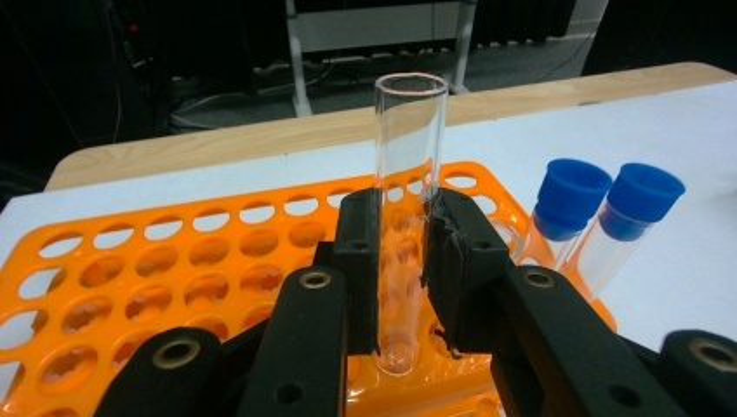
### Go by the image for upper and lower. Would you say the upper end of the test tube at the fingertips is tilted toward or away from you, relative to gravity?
away from me

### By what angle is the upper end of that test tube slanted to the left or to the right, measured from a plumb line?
1 degree to the left

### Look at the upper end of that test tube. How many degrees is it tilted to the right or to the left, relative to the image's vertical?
4 degrees to the right

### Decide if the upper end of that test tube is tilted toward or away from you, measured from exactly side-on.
toward me

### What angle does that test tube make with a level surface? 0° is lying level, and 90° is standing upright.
78 degrees

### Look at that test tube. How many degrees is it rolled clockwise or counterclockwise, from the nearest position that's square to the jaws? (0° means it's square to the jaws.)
1 degree clockwise

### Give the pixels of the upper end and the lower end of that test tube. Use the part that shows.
414,73 and 393,374

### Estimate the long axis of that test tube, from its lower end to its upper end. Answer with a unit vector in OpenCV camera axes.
x=0.01, y=-0.87, z=-0.50

